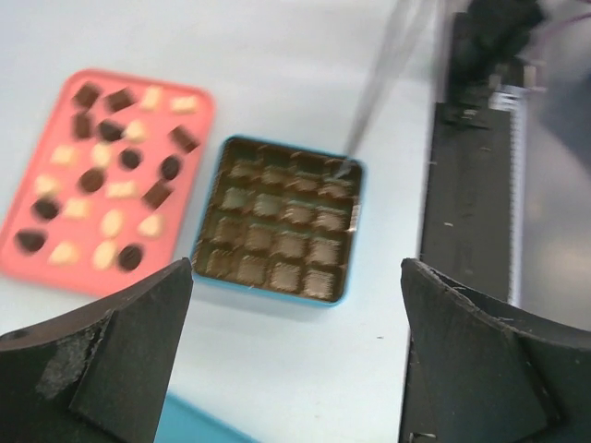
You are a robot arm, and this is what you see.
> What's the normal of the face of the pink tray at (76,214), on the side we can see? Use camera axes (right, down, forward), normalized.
[0.02, -0.27, -0.96]
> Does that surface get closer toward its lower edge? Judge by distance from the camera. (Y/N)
Y
